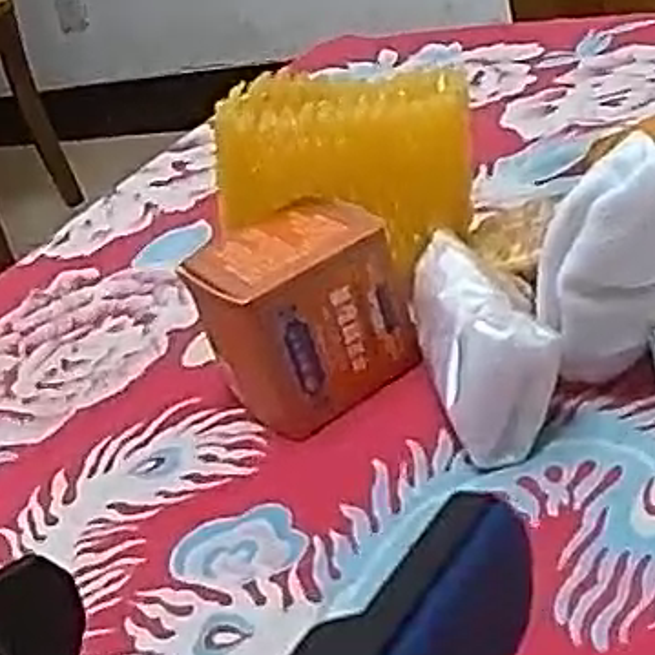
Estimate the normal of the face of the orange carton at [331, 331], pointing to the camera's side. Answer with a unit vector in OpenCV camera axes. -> [0.48, 0.26, -0.83]
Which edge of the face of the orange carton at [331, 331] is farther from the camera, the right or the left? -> The right edge
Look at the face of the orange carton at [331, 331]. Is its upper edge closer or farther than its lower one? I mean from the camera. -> Closer
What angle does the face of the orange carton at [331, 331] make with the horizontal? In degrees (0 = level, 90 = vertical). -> 88°
